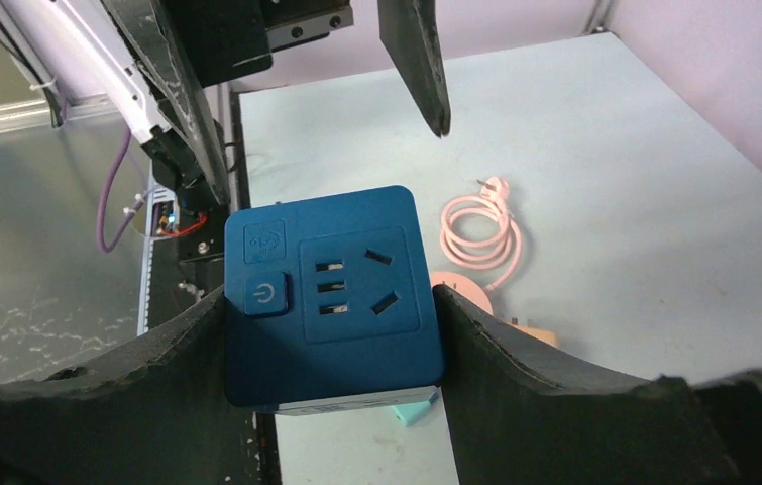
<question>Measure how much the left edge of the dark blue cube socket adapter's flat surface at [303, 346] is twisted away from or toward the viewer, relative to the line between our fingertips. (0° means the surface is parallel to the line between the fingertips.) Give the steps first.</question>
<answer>Normal (right, down, forward): (-0.04, -0.37, -0.93)
Line between the fingertips: (1.00, -0.01, 0.09)
Result: Away from the viewer by 7°</answer>
